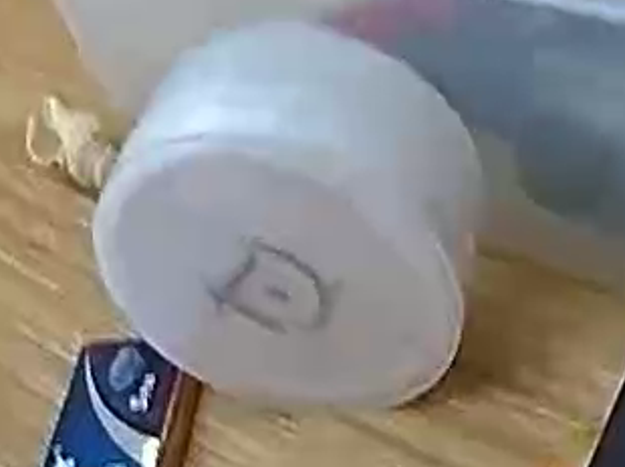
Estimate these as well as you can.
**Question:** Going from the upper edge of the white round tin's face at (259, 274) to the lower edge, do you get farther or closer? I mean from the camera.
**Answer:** farther

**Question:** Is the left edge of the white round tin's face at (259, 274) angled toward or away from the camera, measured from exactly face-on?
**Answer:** away

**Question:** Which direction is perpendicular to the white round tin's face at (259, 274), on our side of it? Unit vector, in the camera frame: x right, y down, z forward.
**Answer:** (-0.28, 0.67, -0.69)

